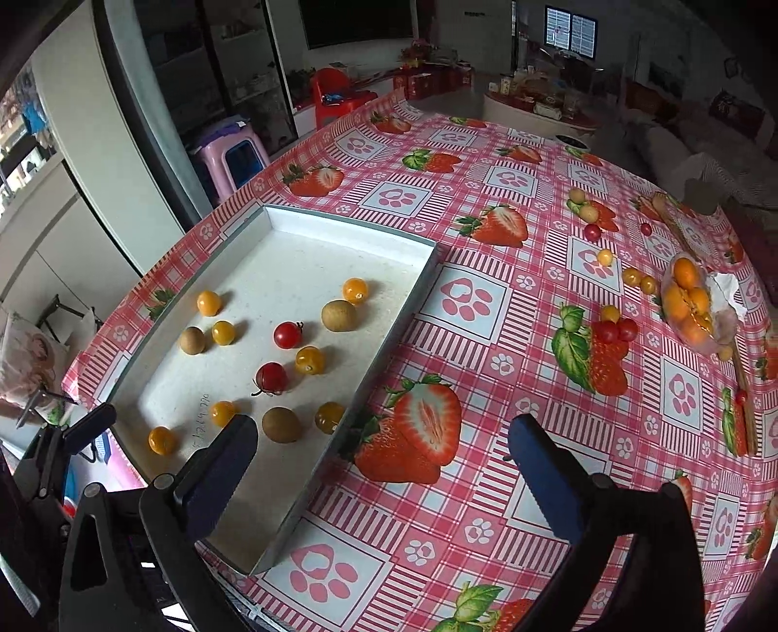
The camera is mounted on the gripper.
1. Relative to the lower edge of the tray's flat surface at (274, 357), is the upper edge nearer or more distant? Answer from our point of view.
More distant
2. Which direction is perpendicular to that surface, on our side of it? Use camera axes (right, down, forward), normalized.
x=-0.05, y=-0.57, z=-0.82
